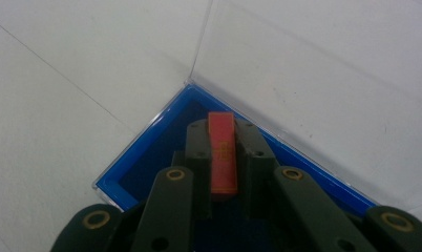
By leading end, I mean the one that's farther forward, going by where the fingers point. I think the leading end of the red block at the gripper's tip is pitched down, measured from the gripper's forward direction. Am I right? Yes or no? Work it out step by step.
Ends: upper (x=219, y=112); lower (x=227, y=200)
Axis, lower to upper (right, down, forward): x=-0.06, y=-0.90, z=0.44
Fingers: x=-0.05, y=-0.31, z=0.95
Result: No.
